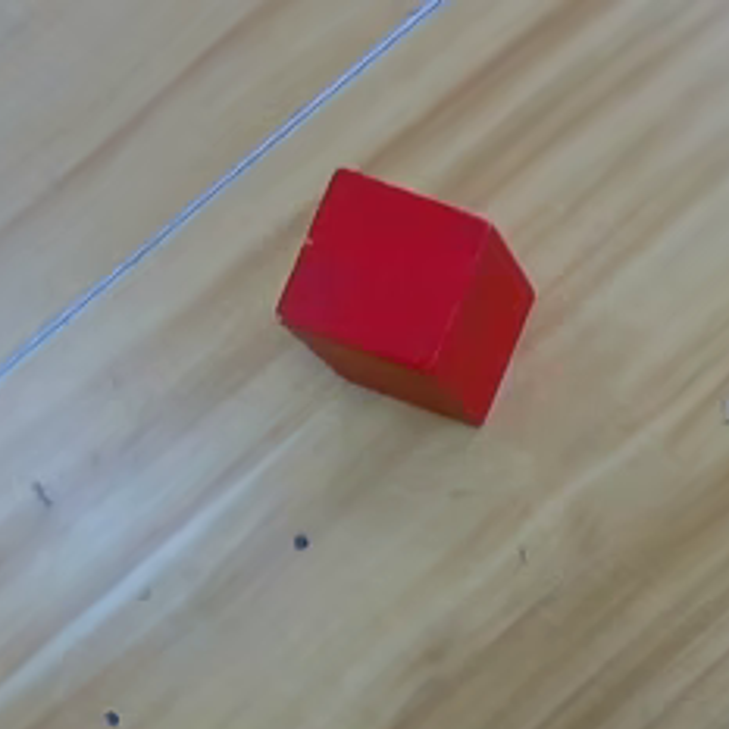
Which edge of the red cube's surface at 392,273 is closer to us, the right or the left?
Right
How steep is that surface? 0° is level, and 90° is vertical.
1 deg
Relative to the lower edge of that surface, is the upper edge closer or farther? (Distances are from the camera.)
Farther
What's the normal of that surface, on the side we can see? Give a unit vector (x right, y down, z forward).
x=-0.33, y=-0.36, z=-0.87
